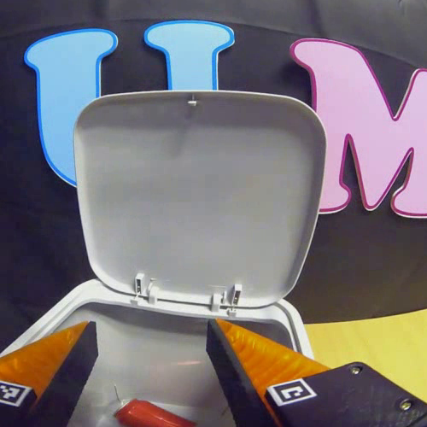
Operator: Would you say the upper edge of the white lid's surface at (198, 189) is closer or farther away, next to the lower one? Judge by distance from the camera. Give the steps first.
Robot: Normal (right, down, forward): (0.01, 0.39, -0.92)
Result: Closer.
